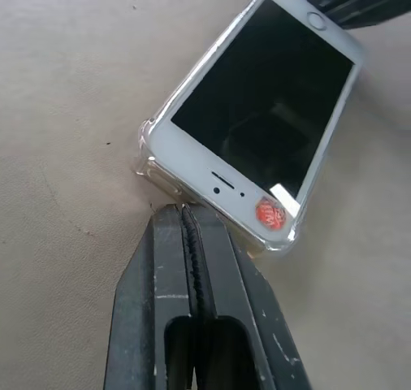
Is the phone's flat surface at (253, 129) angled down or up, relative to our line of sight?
up
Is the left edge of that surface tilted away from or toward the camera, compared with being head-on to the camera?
toward
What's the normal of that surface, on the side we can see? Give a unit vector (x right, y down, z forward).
[0.41, -0.28, -0.87]
